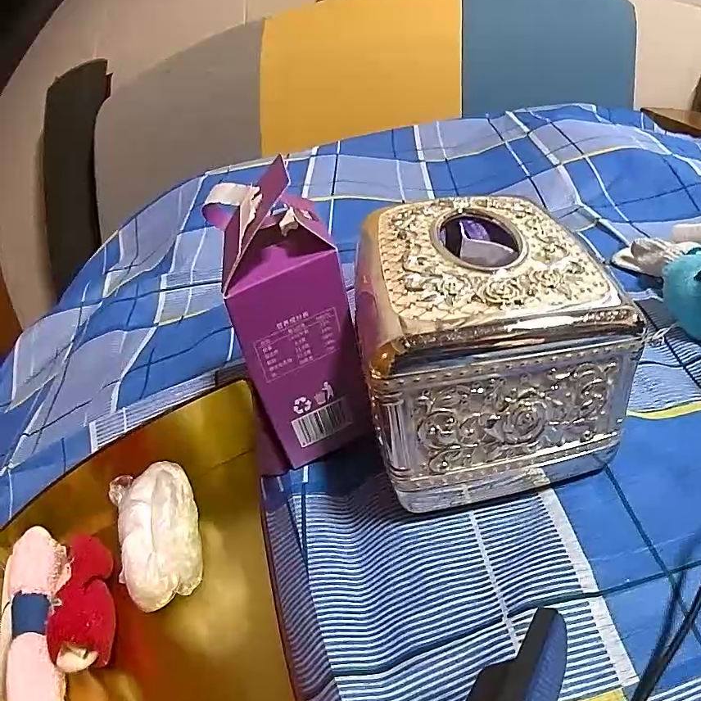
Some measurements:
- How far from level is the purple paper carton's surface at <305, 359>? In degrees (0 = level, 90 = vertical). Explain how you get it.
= Normal (right, down, forward): (0.26, 0.46, -0.85)
Up: (-0.23, -0.81, -0.53)
Result: 89 deg
